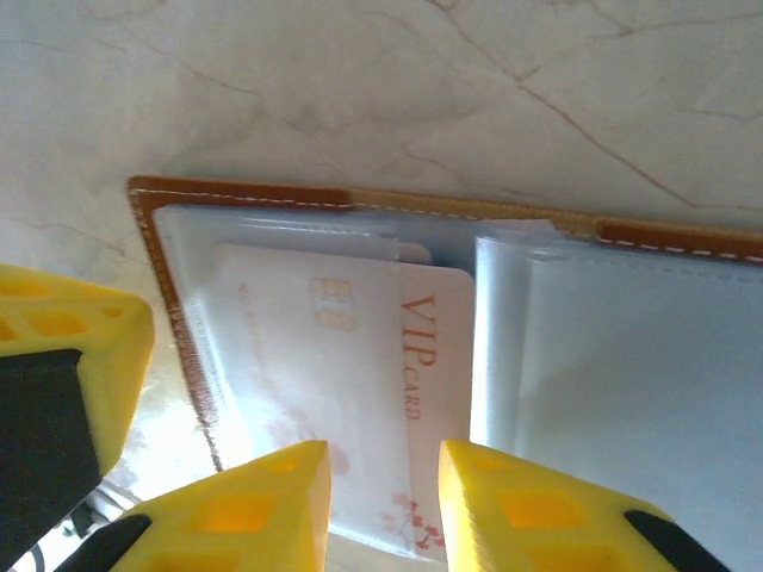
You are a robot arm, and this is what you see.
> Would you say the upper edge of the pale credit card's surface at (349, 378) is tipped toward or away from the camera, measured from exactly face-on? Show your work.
Normal (right, down, forward): x=-0.39, y=0.44, z=-0.81
Result: toward the camera
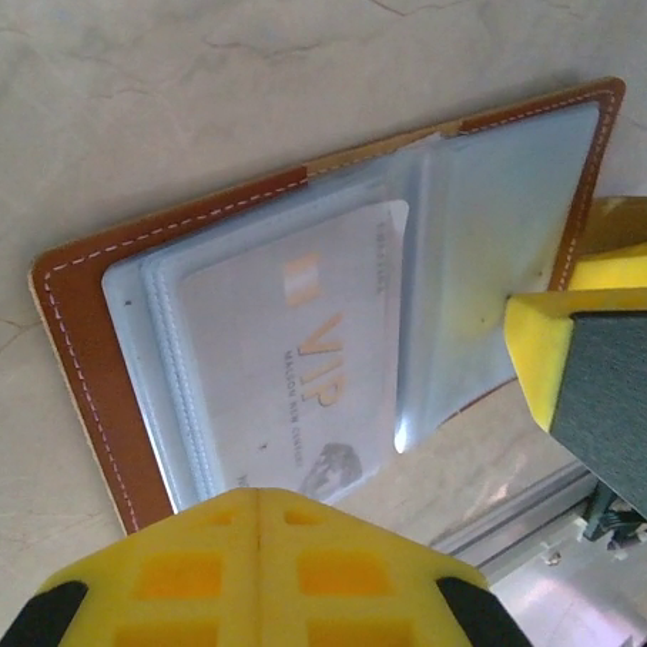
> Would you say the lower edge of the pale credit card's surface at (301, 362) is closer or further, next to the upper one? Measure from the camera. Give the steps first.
Normal (right, down, forward): x=0.62, y=0.42, z=-0.66
Result: further
